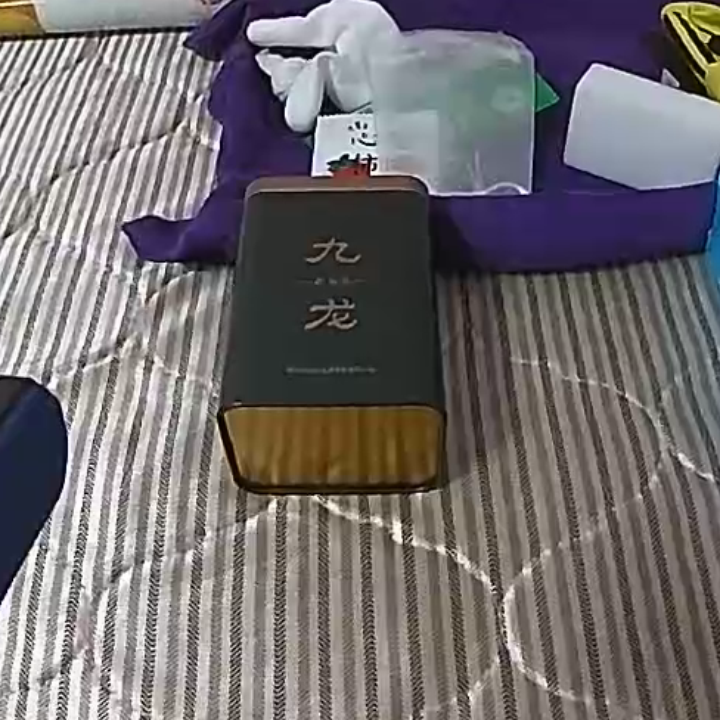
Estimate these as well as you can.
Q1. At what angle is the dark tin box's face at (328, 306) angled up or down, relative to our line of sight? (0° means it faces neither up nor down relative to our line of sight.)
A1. Up by 41 deg.

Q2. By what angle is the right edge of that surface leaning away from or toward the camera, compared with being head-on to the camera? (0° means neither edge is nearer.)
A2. Toward the camera by 4 deg.

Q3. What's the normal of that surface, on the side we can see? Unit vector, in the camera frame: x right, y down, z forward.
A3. (-0.04, -0.60, -0.80)

